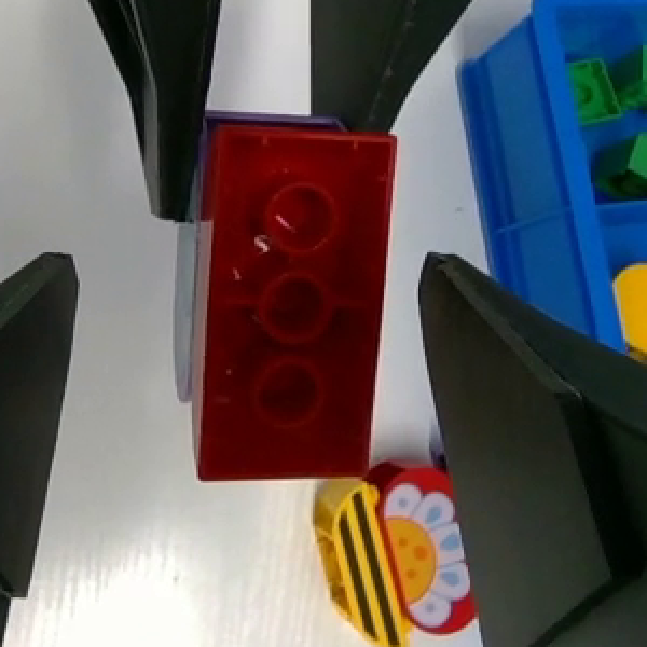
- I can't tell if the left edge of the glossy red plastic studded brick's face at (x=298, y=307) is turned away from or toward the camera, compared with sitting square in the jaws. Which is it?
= toward
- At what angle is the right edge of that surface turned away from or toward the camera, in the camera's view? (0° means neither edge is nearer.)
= 13 degrees away
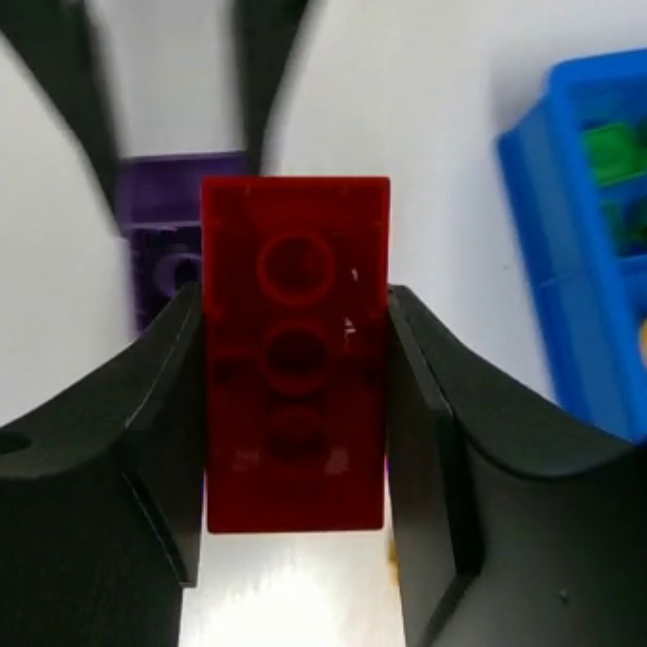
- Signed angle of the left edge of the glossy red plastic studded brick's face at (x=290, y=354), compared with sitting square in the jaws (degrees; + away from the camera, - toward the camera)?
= -2
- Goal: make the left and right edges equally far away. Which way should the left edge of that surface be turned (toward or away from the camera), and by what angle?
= turn it 1 degree away from the camera
